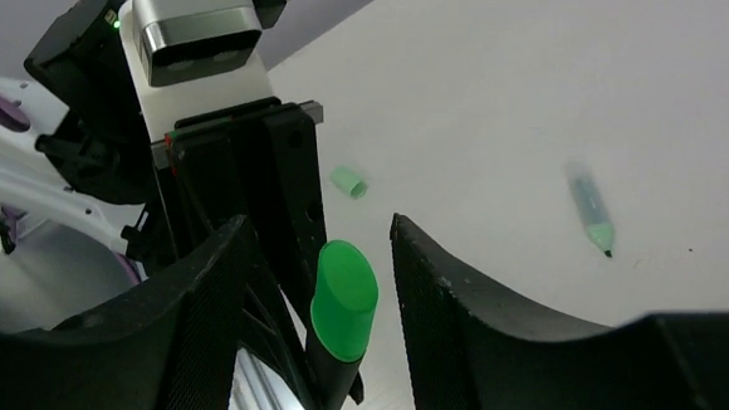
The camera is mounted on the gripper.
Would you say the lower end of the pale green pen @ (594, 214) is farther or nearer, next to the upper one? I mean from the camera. Nearer
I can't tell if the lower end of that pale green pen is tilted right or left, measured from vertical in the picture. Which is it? Right
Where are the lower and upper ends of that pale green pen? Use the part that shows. (611, 256) and (577, 174)
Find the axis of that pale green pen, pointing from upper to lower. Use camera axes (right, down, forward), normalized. [0.08, 0.85, -0.52]
